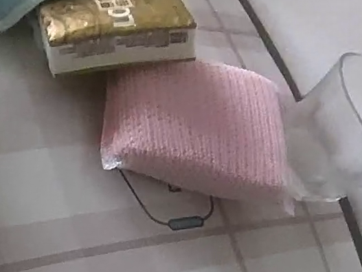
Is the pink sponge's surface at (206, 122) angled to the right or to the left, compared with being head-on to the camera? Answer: Right
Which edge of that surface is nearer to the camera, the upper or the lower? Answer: Lower
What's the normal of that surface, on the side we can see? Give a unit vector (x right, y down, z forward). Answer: x=0.42, y=-0.45, z=-0.79
